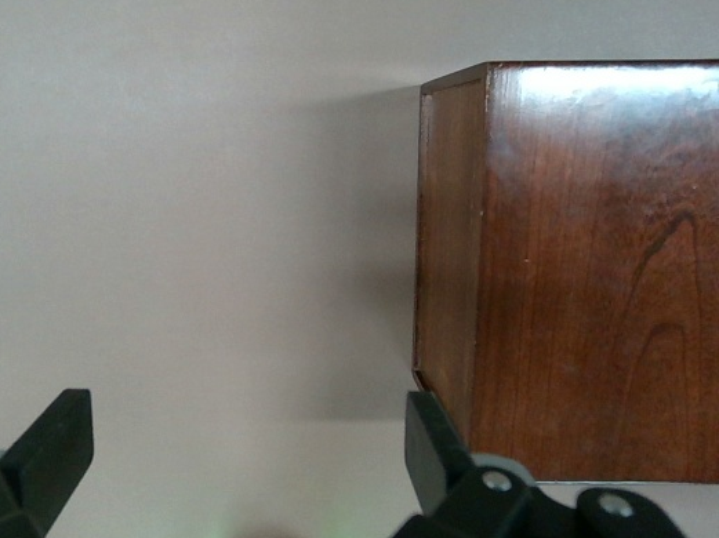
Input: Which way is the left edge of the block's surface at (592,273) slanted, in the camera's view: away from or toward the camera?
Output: toward the camera
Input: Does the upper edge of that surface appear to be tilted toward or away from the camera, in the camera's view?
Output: toward the camera
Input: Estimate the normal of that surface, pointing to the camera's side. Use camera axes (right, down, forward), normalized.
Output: [0.12, 0.25, -0.96]
